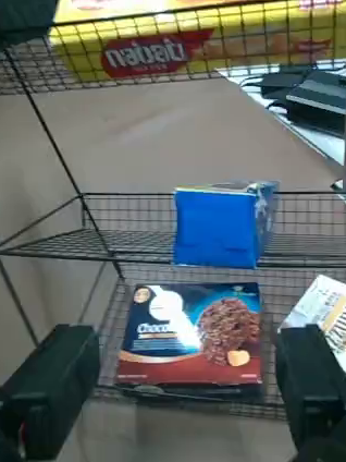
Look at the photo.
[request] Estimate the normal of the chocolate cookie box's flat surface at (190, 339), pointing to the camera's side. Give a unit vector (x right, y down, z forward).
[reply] [-0.22, -0.67, -0.71]
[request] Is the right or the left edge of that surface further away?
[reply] Left
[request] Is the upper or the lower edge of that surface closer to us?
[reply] Lower
